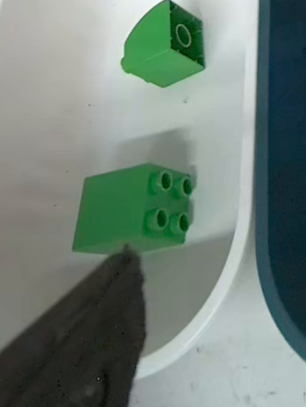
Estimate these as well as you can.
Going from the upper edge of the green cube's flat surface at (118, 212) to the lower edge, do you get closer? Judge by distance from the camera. Yes.
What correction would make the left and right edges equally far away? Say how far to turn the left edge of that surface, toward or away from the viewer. Turn it toward the viewer by 43 degrees.
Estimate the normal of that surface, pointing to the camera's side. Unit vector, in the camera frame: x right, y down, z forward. x=-0.64, y=-0.17, z=-0.75
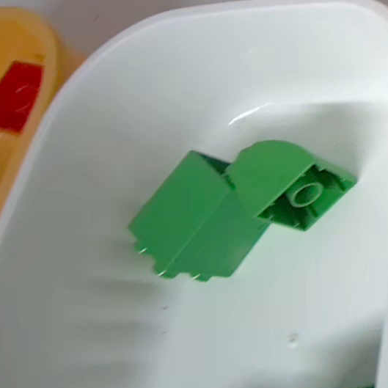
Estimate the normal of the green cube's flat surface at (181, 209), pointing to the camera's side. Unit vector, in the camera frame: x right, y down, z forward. x=-0.71, y=-0.24, z=-0.66
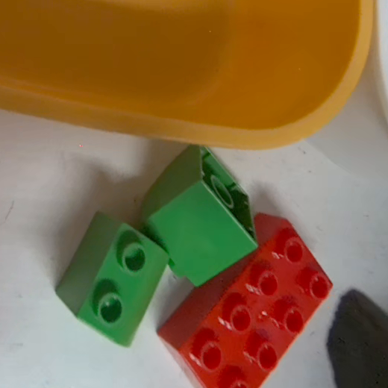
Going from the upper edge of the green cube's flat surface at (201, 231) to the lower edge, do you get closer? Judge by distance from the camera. No.
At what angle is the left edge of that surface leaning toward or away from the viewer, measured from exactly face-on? 0 degrees.
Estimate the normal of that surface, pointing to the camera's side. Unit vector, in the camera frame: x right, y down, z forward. x=-0.01, y=0.50, z=-0.87
